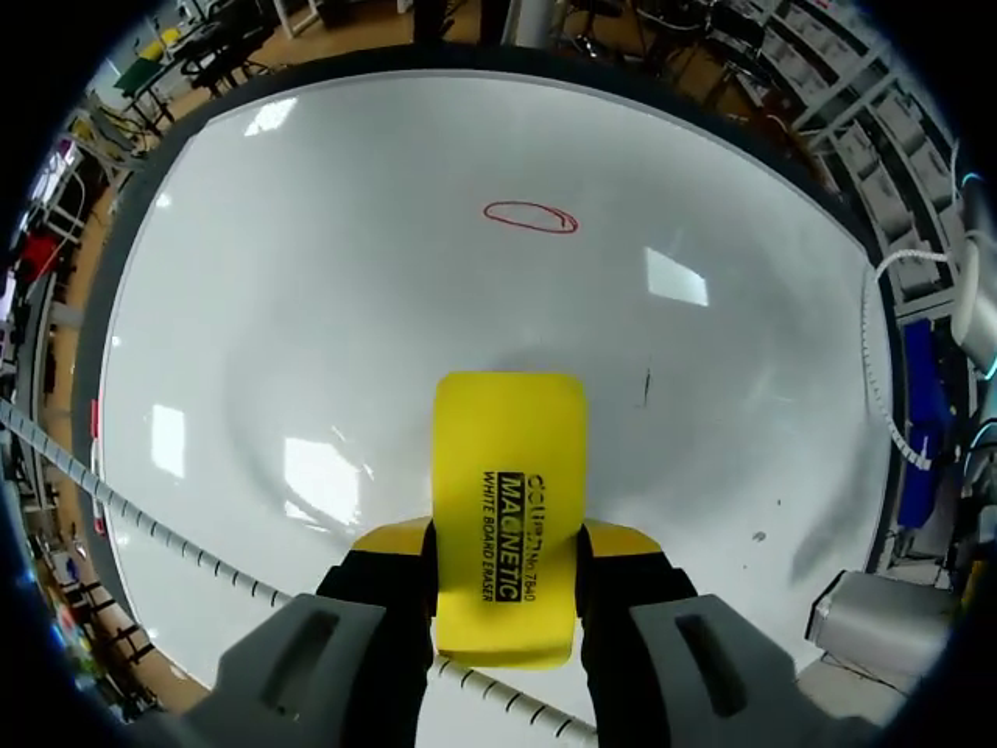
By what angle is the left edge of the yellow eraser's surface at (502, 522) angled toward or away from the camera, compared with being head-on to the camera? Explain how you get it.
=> Normal (right, down, forward): [-0.03, -0.20, -0.98]
Result: 1° away
